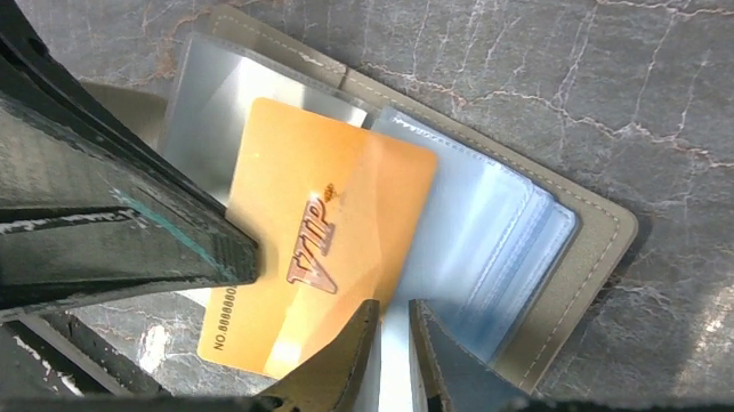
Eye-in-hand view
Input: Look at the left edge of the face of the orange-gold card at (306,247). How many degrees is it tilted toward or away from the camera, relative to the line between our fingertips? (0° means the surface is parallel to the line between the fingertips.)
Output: 2° toward.
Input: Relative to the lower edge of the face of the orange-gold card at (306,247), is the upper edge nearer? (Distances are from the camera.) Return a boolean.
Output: True
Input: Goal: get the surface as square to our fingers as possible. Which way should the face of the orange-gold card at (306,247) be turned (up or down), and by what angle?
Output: Turn it 32° down.
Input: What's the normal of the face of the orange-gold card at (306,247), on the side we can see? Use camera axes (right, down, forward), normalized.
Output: x=-0.03, y=0.22, z=-0.97
